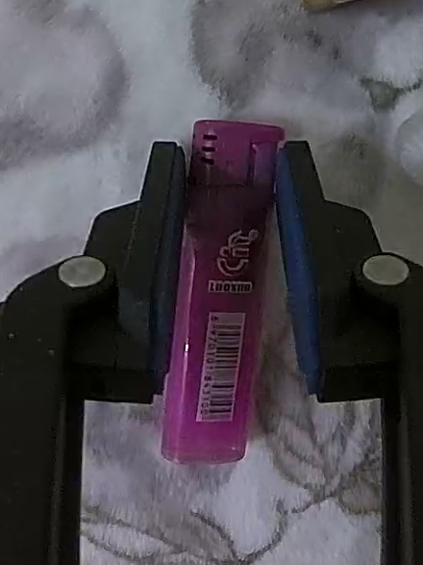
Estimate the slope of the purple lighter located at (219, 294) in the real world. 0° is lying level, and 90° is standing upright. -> 1 degree
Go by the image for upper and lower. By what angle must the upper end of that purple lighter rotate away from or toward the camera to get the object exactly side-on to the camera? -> turn it 14 degrees away from the camera
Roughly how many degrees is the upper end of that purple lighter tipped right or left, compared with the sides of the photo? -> 6 degrees right
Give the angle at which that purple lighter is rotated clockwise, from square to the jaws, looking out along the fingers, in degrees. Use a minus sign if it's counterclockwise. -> 6
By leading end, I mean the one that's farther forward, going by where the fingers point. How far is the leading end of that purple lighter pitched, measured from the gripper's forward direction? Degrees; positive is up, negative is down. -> 60
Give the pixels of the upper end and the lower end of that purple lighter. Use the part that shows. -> (236, 121) and (201, 464)
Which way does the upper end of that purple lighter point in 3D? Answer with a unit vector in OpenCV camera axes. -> (0.09, -0.97, -0.21)
